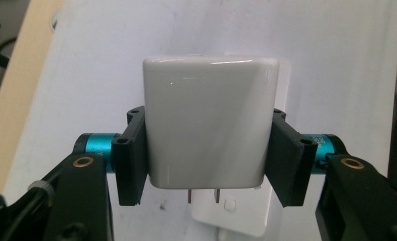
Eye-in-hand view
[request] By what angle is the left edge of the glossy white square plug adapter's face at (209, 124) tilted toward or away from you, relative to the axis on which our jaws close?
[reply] 0 degrees.
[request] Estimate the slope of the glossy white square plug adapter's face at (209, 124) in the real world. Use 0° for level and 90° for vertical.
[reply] 30 degrees.
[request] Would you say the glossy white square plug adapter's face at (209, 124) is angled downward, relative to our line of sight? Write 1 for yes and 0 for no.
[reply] 1
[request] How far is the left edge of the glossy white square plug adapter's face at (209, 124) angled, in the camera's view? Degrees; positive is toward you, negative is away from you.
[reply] 7
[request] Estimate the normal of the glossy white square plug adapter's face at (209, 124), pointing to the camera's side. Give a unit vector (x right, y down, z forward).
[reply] (0.07, 0.27, -0.96)
